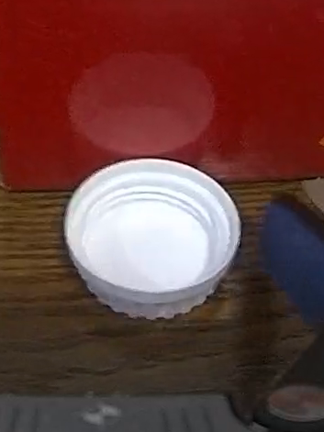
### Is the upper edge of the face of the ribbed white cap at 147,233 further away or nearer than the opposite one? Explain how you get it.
Normal (right, down, forward): (0.07, -0.56, -0.82)
Result: Further away

